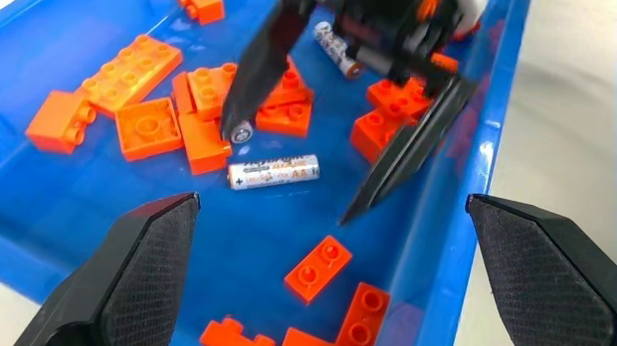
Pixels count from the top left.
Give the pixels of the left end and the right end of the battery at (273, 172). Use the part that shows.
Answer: (228, 178) and (318, 167)
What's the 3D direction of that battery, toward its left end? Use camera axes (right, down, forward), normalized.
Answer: [-0.97, 0.12, -0.21]
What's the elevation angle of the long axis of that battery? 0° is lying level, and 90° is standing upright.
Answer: 0°
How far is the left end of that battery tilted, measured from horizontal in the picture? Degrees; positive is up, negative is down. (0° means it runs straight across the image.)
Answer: -7
